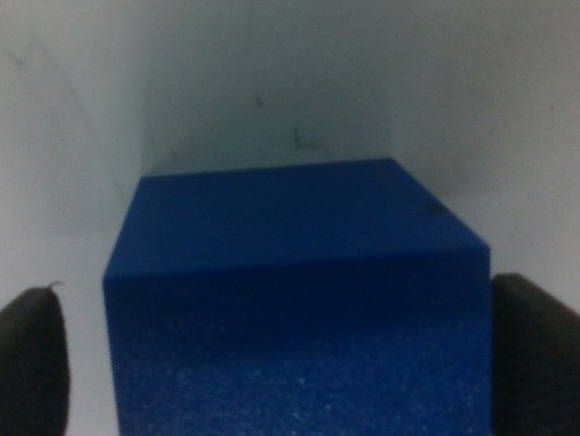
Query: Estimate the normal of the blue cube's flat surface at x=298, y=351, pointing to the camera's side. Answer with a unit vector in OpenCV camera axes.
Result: x=0.11, y=0.22, z=-0.97
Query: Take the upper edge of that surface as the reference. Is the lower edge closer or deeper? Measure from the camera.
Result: Deeper
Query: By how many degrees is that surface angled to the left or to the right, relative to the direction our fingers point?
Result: To the right by 4°
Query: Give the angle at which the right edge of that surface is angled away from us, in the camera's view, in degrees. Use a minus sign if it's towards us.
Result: 7
